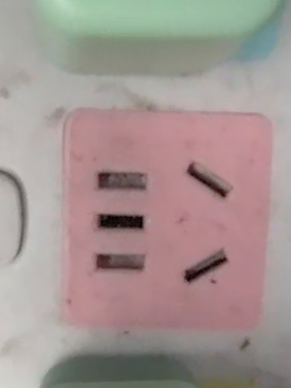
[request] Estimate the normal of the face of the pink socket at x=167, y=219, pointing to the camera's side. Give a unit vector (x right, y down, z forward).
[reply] (0.06, 0.11, -0.99)
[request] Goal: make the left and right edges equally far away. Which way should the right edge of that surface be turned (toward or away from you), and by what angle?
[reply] Turn it 5 degrees toward me.
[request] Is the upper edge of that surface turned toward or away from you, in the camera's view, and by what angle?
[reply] 8 degrees toward me.
